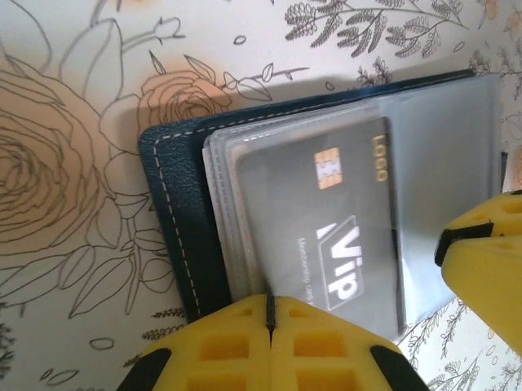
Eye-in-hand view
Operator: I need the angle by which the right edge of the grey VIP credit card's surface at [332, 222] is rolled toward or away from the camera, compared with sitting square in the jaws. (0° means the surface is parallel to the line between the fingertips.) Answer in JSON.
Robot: {"direction": "away", "degrees": 31}
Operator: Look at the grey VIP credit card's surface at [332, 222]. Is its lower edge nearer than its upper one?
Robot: nope
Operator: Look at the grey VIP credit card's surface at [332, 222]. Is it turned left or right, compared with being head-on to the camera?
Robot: right
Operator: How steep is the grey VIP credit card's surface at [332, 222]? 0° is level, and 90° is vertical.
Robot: 3°
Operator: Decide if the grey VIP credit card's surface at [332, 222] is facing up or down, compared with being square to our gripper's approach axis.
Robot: up
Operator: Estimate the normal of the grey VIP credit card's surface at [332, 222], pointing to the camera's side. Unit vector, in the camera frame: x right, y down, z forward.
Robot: [0.49, 0.13, -0.86]
